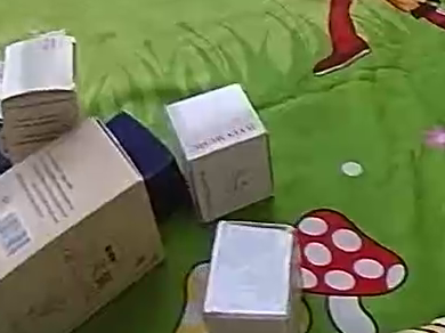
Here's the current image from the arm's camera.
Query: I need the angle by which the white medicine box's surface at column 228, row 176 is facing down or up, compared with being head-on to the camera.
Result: 40 degrees down
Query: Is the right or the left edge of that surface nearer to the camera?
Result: left
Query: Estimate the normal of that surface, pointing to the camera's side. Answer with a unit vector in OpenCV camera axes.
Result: (0.35, 0.59, -0.73)
